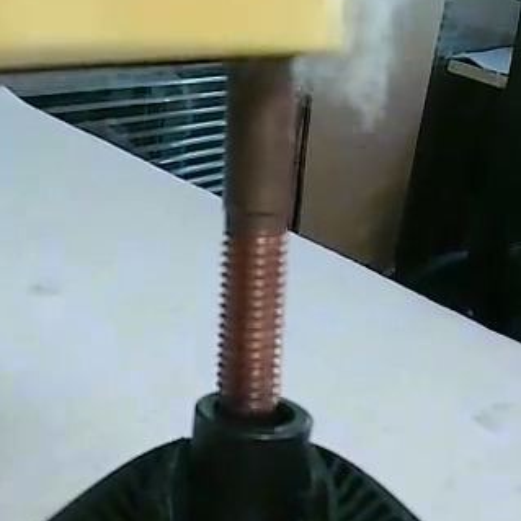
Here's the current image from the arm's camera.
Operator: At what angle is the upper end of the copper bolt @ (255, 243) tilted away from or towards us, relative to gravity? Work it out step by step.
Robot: Ends: upper (264, 58); lower (246, 415)
Axis, lower to upper (right, down, forward): x=0.05, y=-0.98, z=-0.18
Up: x=0.19, y=-0.89, z=-0.41
Result: away by 14°
